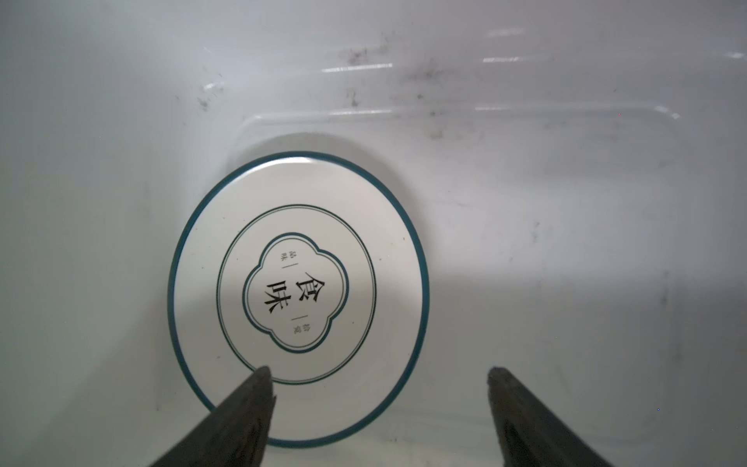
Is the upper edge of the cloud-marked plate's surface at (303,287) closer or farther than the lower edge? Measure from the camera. Closer
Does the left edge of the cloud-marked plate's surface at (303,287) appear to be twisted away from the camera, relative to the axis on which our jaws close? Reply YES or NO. YES
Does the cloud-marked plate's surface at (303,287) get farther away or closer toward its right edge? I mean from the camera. Closer
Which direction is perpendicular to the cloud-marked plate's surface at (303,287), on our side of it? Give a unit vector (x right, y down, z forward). x=-0.15, y=0.07, z=-0.99
